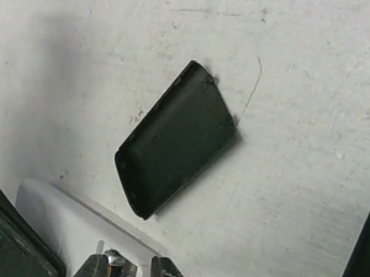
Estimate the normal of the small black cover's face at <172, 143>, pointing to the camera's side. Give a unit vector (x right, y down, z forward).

x=-0.74, y=-0.12, z=-0.66

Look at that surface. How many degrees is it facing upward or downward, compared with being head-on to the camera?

10 degrees up

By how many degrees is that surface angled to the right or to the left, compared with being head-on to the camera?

49 degrees left

